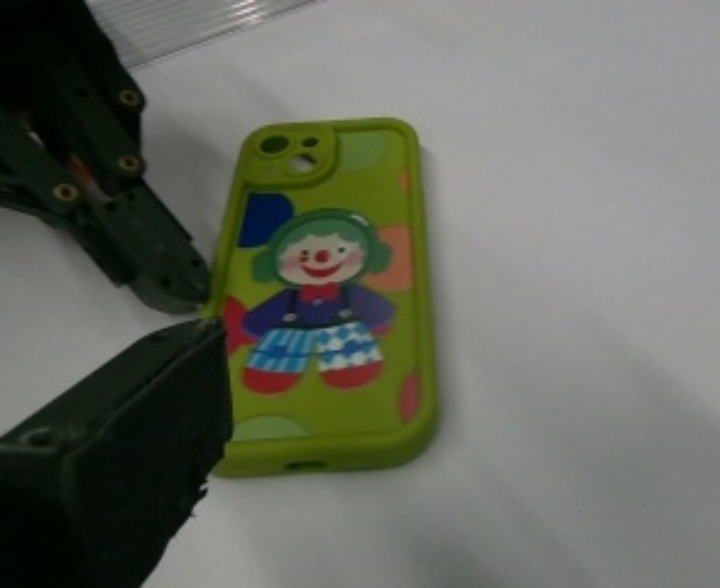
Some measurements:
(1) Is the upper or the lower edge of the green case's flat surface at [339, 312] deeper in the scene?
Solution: the upper edge
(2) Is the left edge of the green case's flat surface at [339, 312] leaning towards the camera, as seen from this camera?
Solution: no
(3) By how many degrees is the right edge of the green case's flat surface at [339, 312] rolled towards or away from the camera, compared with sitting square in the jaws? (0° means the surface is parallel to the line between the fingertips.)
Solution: 2 deg towards the camera
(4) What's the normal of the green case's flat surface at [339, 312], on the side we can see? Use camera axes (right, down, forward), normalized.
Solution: [-0.13, -0.61, -0.78]
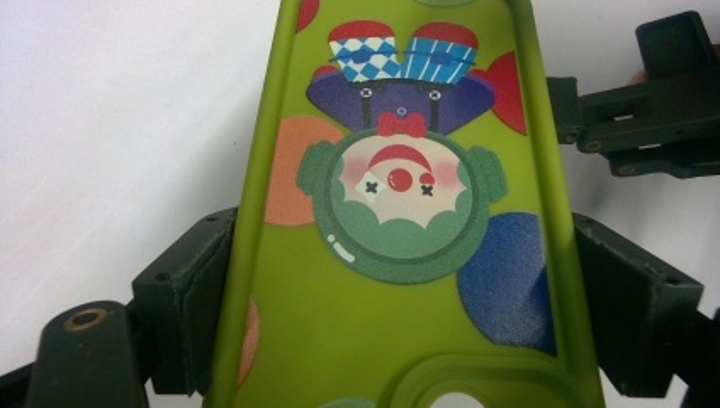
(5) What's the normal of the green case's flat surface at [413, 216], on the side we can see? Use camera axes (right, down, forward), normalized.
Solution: [-0.03, -0.39, -0.92]
